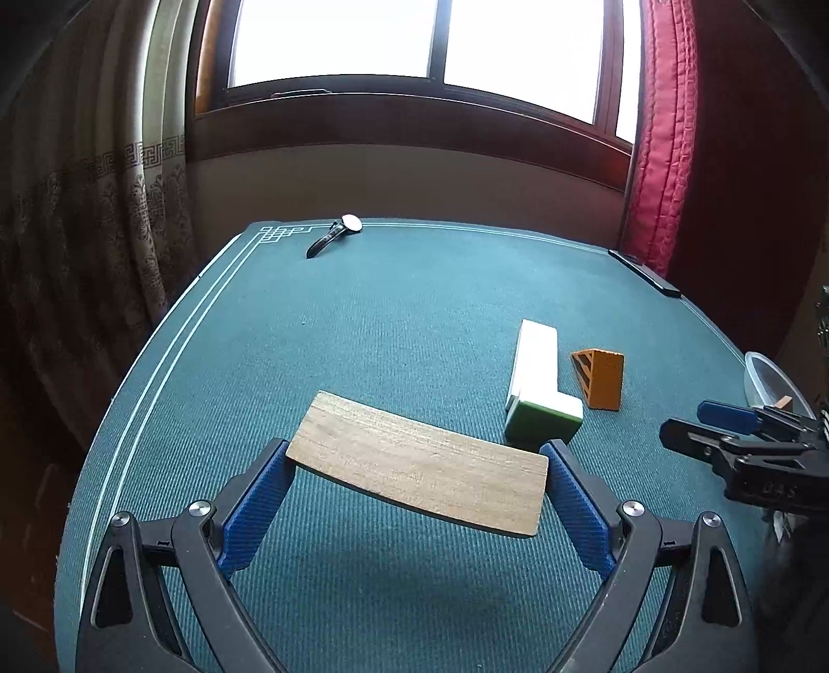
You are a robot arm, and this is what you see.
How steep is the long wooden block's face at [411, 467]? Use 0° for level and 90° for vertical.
12 degrees
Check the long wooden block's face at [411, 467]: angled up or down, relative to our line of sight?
Up
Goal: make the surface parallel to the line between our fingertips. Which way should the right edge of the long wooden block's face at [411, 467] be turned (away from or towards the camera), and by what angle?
Turn it away from the camera by 1 degree
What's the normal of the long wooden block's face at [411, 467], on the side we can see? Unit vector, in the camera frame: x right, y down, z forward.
[0.00, -0.68, -0.73]
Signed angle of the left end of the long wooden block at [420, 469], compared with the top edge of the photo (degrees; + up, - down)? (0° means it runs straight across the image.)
18
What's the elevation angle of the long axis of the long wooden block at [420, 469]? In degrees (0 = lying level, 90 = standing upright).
1 degree
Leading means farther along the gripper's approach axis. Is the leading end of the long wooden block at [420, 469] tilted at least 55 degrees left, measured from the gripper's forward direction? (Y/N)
Y
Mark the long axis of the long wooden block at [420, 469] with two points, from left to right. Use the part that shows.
[298, 423] and [545, 502]
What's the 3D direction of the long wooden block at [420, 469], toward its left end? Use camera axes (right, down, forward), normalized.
[-0.94, -0.25, 0.23]
